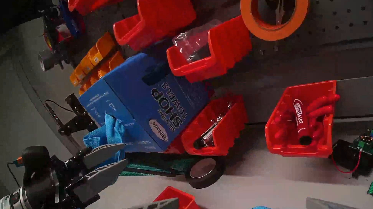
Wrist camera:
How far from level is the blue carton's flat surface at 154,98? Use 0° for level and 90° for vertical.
90°
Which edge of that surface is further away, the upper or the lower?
upper
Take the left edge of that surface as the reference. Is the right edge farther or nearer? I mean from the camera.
farther
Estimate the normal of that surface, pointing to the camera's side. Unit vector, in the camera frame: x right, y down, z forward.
x=0.65, y=-0.15, z=-0.74
